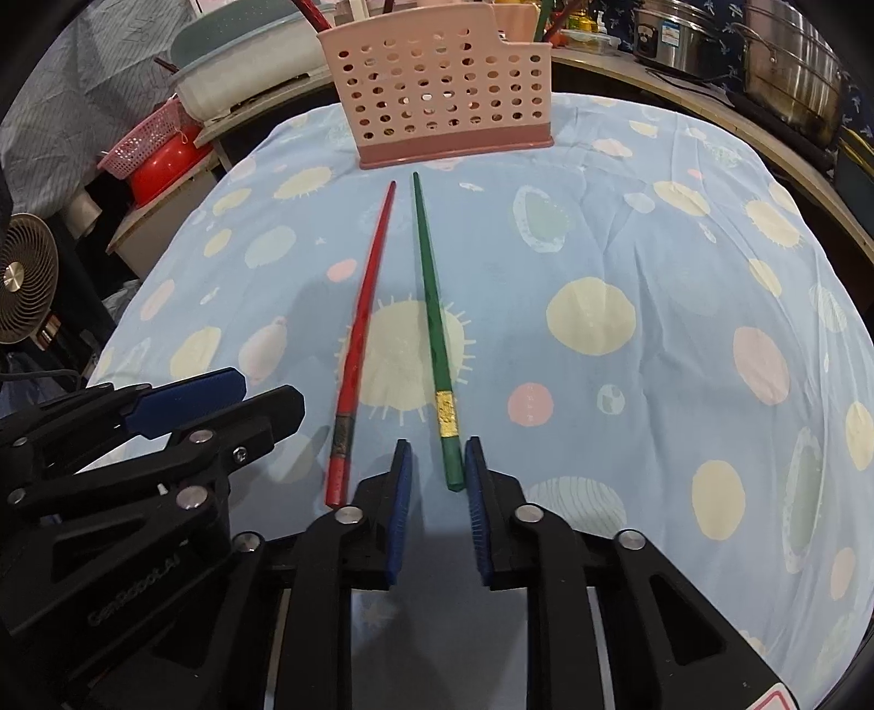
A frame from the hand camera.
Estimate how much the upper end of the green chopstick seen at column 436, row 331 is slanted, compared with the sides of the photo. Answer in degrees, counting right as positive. -7
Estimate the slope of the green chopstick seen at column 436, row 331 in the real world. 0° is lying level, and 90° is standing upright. 1°.
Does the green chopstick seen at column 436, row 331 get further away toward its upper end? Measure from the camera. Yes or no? Yes.
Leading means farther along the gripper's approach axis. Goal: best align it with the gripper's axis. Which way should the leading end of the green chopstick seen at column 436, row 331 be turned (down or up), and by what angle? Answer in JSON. {"turn": "down", "degrees": 43}
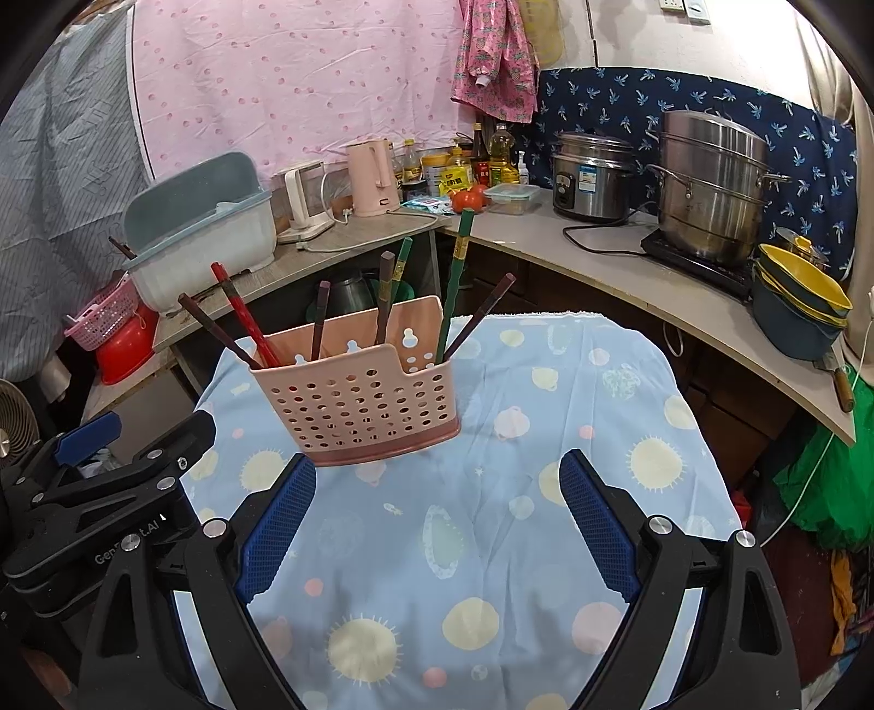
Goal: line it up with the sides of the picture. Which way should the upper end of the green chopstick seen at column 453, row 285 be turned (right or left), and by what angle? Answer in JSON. {"turn": "left", "degrees": 11}
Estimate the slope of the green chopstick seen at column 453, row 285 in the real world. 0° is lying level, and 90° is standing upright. 74°.
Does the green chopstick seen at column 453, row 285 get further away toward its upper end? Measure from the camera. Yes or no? No.
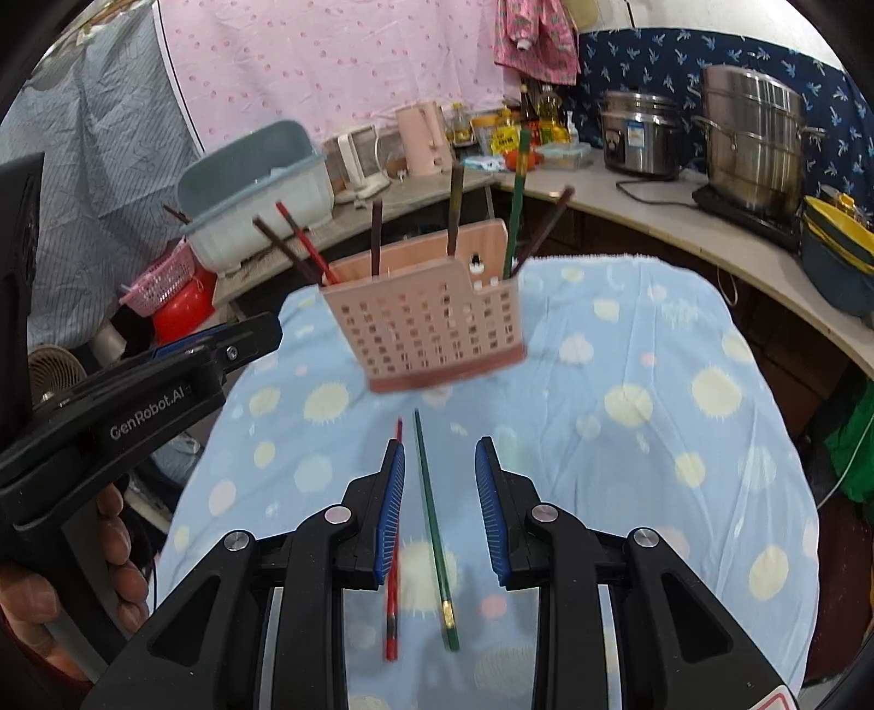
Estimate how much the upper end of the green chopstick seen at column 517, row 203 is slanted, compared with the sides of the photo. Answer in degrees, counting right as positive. 7
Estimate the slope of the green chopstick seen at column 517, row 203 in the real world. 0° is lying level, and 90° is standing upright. 76°.
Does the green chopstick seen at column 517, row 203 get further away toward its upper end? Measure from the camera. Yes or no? No.
